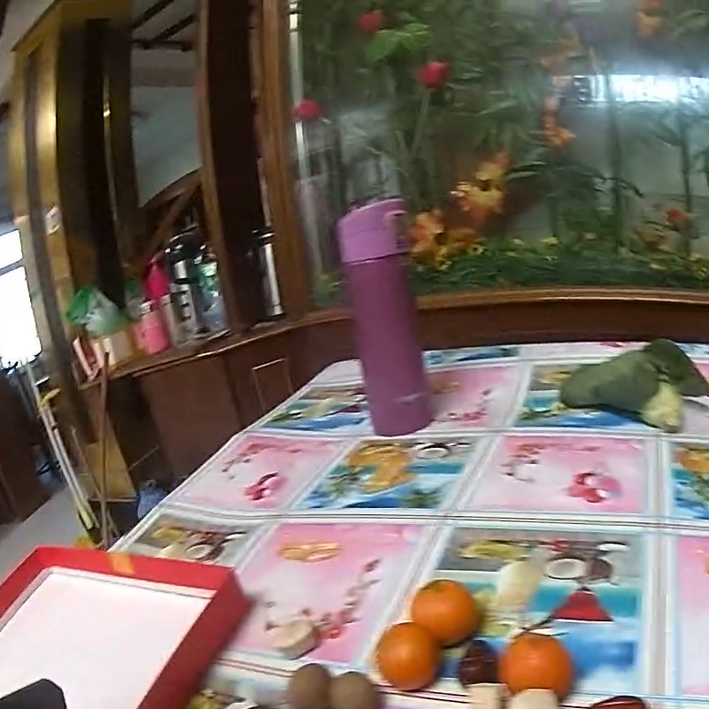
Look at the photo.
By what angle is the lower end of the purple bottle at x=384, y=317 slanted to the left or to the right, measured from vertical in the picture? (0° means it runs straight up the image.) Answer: Right by 10°
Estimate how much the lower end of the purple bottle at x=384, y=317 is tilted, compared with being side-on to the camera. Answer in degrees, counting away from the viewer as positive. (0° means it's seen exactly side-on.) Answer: 12
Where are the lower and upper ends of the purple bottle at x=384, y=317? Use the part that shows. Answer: x=408, y=434 and x=365, y=202
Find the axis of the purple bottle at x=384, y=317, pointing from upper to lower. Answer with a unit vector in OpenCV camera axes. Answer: [0.23, 0.94, 0.24]
